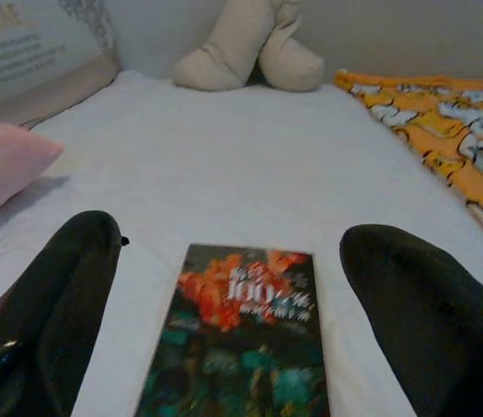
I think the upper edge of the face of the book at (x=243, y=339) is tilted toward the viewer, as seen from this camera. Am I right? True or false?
false
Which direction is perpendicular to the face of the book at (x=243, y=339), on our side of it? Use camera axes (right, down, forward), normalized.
(0.06, -0.84, -0.54)
